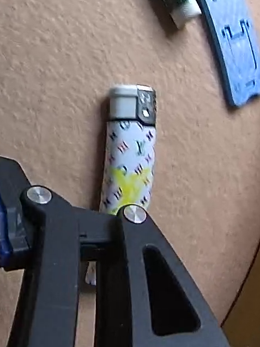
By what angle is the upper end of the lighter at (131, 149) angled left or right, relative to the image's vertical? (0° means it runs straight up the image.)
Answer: 4° right
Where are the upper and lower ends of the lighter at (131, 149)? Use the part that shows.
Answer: (132, 84) and (123, 214)
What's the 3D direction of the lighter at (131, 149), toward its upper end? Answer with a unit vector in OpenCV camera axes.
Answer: (0.05, -1.00, -0.03)
